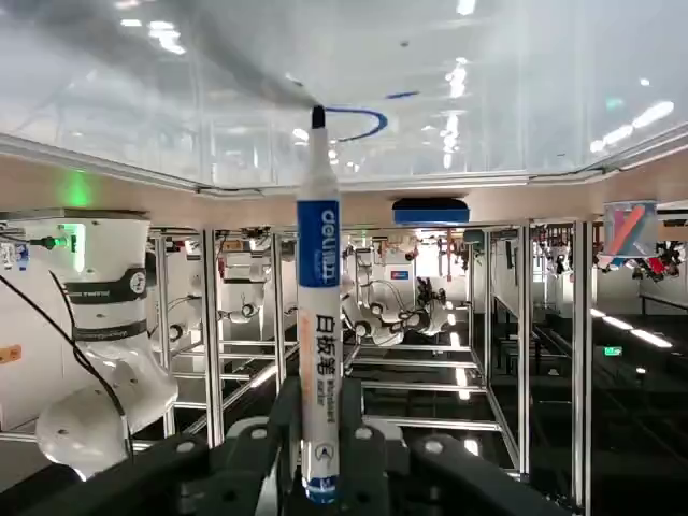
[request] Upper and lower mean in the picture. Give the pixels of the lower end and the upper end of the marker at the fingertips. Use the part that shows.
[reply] [321, 503] and [316, 105]
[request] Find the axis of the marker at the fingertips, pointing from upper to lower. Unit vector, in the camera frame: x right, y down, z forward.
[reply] x=0.01, y=0.99, z=0.11
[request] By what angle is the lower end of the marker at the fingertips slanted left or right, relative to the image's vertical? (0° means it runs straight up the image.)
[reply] Right by 1 degree
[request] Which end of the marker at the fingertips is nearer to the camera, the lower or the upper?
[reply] The upper end
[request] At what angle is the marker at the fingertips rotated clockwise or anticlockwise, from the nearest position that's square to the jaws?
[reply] 0 degrees
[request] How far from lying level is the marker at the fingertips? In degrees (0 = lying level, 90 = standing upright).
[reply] 87 degrees
